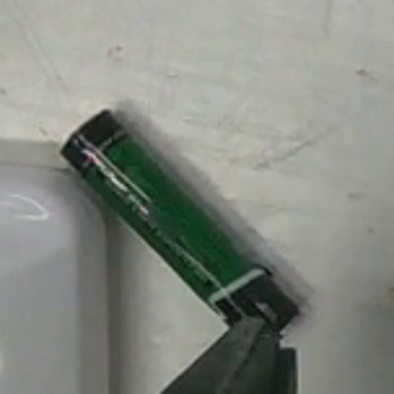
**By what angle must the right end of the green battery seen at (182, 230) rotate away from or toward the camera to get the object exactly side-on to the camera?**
Turn it 1 degree away from the camera.

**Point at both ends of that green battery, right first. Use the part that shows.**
(282, 329) and (79, 128)

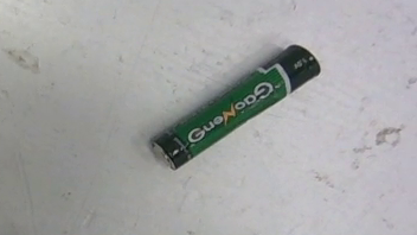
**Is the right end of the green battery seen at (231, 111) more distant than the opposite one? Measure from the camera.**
Yes.

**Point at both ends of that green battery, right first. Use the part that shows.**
(313, 55) and (160, 159)

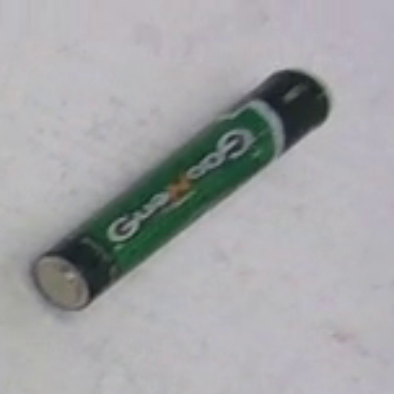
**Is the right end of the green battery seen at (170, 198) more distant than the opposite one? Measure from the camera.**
Yes.

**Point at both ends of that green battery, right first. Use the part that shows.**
(318, 82) and (45, 297)

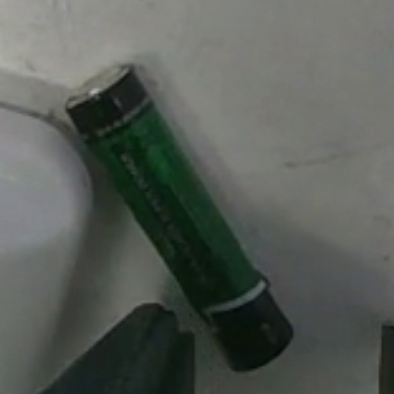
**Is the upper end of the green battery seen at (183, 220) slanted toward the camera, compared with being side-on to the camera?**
Yes.

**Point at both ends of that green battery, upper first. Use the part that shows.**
(97, 77) and (268, 362)

